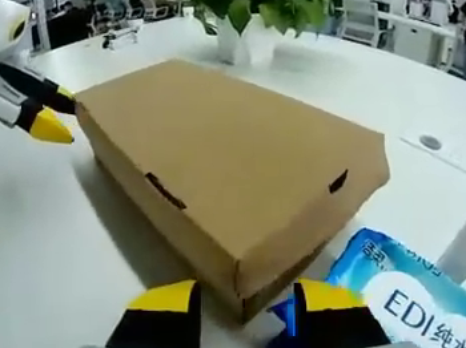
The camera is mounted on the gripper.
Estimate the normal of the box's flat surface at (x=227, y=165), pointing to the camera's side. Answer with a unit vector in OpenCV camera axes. [-0.05, -0.78, -0.63]
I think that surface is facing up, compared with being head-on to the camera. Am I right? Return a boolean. True
